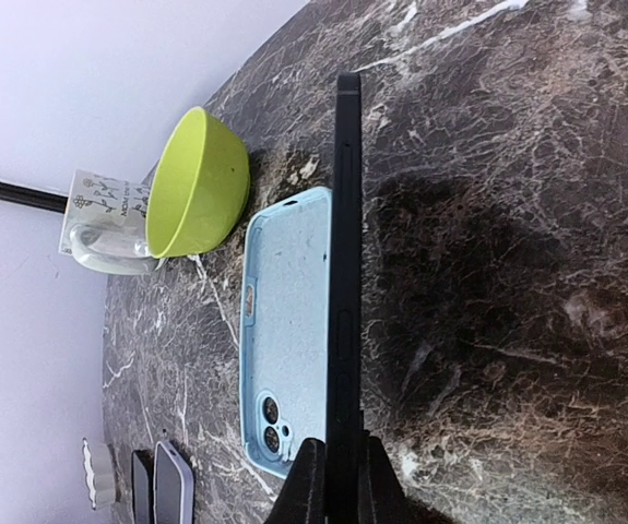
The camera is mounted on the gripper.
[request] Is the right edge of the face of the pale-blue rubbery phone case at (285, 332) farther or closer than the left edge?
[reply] Closer
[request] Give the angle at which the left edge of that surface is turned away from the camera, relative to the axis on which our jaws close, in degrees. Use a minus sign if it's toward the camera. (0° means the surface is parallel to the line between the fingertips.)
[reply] 43
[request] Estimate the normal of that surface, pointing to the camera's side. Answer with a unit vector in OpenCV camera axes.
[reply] x=-0.74, y=-0.16, z=-0.66
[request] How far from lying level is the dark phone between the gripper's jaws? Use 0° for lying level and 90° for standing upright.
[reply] 3°
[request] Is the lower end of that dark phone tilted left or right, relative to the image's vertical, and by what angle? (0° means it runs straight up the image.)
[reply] 1° left
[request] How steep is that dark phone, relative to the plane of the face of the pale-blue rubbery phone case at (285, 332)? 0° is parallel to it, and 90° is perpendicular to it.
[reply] 3°
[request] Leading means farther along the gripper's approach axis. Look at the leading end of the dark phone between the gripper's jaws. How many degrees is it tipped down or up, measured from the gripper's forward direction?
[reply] 48° up
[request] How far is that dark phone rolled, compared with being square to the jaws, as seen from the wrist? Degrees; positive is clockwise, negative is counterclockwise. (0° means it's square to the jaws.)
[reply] 1
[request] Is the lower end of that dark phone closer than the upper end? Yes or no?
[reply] Yes
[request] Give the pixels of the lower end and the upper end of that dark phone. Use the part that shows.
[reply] (342, 523) and (347, 73)
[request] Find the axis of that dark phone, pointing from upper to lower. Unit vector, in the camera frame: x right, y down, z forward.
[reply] x=-0.03, y=0.96, z=-0.28
